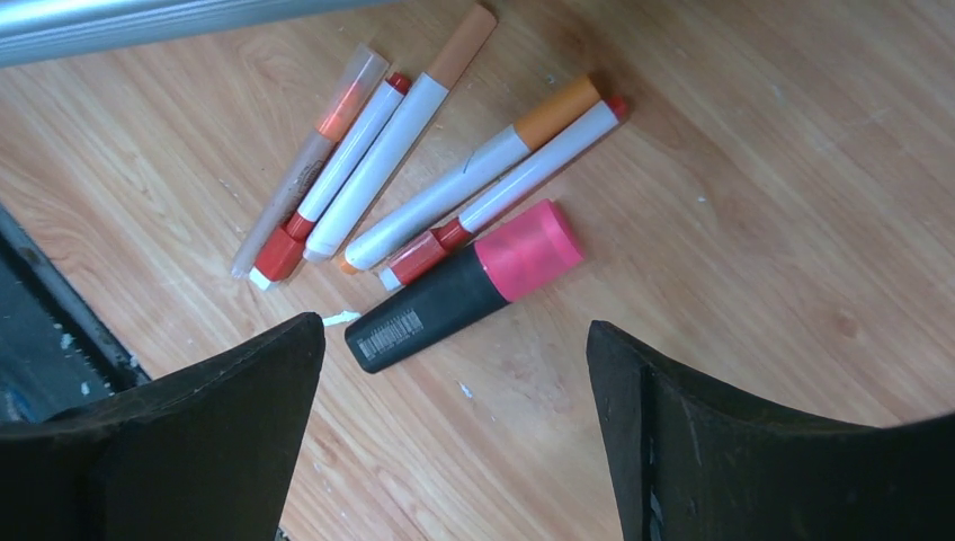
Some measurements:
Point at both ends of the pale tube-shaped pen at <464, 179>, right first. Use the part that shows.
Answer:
<593, 85> and <342, 269>
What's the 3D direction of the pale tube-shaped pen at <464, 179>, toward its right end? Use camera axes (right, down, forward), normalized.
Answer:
x=0.80, y=-0.52, z=-0.31
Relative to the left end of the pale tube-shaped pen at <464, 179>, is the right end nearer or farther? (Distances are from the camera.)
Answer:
Nearer.
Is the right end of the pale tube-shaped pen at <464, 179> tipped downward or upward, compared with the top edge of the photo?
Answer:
Upward.
